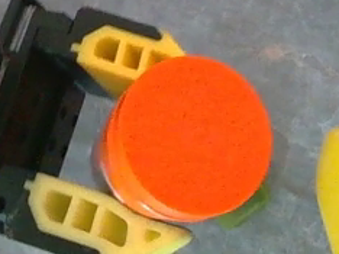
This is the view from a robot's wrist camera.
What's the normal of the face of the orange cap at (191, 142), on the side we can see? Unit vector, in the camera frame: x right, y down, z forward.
x=0.26, y=-0.14, z=-0.96

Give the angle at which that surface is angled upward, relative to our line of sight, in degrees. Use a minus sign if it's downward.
7

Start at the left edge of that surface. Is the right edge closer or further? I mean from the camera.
Further

